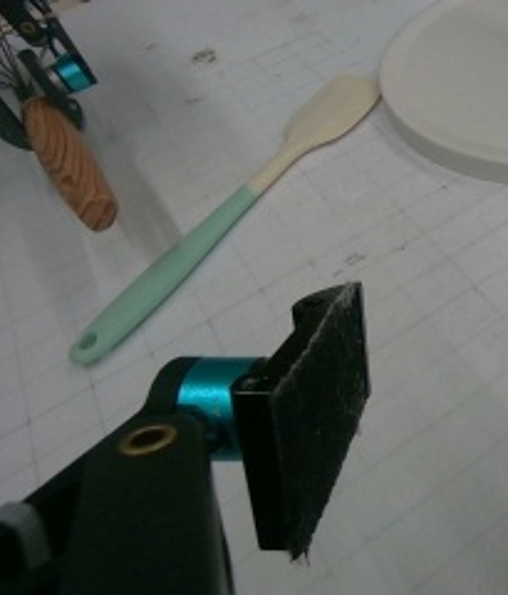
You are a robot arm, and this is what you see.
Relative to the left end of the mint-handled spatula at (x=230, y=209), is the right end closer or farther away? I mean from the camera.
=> Farther away.
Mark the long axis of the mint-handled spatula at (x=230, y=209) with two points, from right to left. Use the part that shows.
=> (x=368, y=74) and (x=76, y=363)
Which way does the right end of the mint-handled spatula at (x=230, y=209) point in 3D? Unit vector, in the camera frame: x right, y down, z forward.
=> x=0.59, y=-0.74, z=0.34
